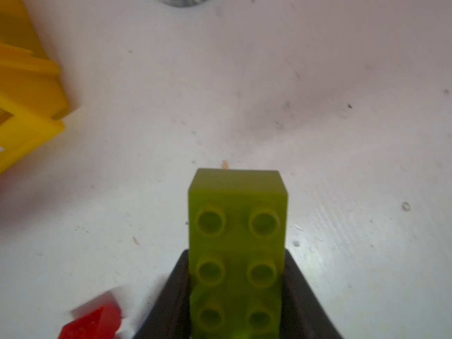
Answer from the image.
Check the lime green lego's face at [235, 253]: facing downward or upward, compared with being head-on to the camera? down
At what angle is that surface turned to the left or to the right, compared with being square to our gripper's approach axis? 2° left
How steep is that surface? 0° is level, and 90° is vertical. 14°
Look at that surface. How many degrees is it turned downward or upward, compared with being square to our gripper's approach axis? 19° up
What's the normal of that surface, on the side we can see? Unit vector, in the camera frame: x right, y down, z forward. x=-0.04, y=0.29, z=-0.96
